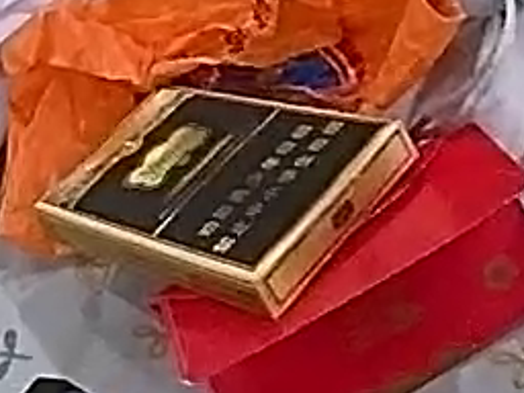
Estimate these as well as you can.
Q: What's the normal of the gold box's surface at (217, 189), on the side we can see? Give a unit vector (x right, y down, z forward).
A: [-0.42, -0.73, -0.53]
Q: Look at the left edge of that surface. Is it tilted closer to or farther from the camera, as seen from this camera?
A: farther from the camera
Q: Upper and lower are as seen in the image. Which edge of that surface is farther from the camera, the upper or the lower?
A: the upper edge
